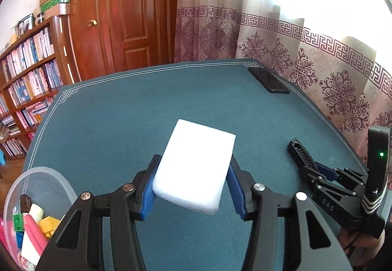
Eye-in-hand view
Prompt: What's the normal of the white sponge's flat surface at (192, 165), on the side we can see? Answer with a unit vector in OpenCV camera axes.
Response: [0.09, -0.51, -0.86]

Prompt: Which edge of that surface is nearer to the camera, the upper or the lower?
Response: Lower.

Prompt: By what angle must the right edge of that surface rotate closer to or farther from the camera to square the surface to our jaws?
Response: Turn it 3 degrees closer to the camera.

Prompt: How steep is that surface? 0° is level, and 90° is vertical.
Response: 12 degrees.

